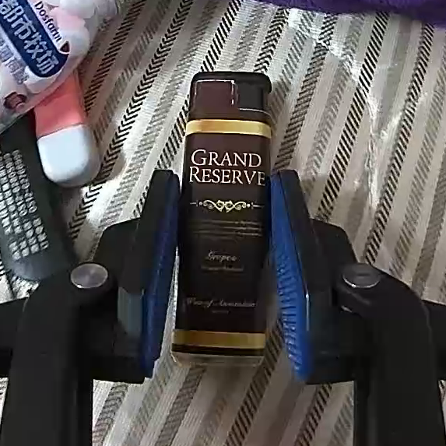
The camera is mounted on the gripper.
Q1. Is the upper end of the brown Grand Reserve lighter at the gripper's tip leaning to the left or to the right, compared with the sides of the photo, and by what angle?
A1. Right by 1 deg.

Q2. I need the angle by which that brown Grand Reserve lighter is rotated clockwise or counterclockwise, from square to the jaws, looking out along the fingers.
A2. CW by 1 deg.

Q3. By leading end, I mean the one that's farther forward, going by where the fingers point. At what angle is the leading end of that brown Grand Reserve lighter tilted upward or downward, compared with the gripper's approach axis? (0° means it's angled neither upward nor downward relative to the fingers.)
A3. Up by 47 deg.

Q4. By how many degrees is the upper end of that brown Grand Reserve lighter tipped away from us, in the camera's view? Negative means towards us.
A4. 11

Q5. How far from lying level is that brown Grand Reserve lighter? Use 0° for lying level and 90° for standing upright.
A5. 1 deg.

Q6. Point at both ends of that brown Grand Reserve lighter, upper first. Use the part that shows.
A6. [227, 72] and [221, 362]

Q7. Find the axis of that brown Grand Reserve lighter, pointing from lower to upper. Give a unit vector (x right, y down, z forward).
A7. (0.02, -0.99, 0.16)

